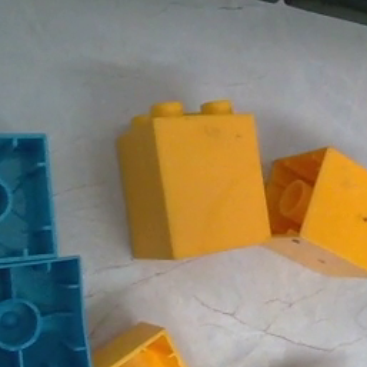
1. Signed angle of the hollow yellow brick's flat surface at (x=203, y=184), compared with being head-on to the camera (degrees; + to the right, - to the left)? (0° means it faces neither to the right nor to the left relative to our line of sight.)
25
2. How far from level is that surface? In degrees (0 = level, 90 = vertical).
1°
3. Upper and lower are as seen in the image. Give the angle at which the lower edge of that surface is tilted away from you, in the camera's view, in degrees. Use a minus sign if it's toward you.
-7
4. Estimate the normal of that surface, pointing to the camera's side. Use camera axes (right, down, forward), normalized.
x=0.39, y=-0.11, z=-0.92
